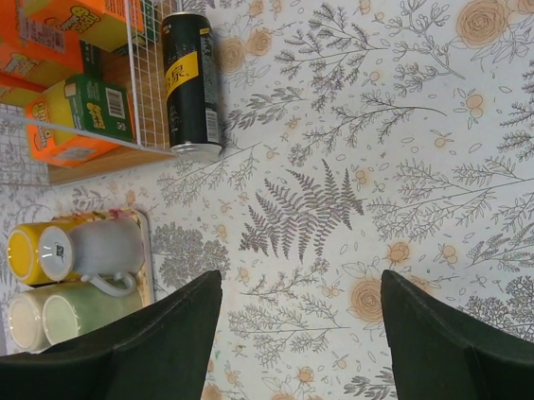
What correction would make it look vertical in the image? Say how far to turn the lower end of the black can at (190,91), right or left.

turn it 3° left

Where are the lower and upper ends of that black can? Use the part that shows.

(194,161) and (185,12)

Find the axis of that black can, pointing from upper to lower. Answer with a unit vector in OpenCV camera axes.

(0.06, 1.00, -0.05)

